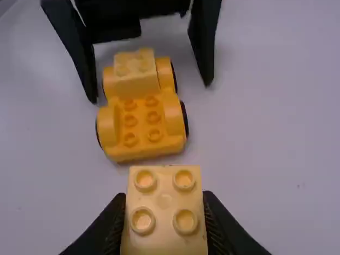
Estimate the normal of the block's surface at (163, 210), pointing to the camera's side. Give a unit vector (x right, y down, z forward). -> x=-0.01, y=-0.59, z=-0.81
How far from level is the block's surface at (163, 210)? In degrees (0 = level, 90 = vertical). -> 6 deg
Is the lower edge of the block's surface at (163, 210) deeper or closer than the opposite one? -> closer
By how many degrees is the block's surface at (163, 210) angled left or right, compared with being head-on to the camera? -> 2 deg left
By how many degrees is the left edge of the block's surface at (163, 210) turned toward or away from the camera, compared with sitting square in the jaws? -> 0 deg
